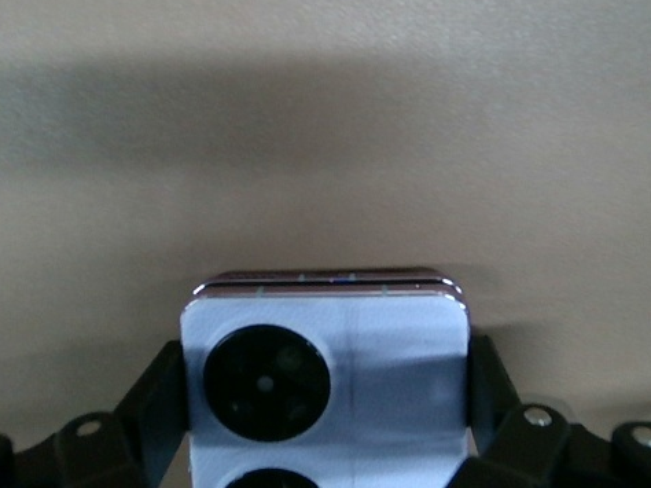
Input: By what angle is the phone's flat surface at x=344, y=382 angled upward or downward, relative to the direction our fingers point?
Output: 0°
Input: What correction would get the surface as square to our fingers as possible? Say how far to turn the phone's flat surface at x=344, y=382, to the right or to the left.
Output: Turn it to the left by 4°
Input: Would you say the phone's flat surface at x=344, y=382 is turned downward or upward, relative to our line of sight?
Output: Downward
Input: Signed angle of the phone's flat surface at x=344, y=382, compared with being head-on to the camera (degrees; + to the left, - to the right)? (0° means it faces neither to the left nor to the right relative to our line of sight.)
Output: -3
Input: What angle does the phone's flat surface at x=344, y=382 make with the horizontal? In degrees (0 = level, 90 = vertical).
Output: 2°
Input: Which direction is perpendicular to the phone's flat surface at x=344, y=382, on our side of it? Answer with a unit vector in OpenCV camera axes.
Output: (0.00, 0.27, -0.96)
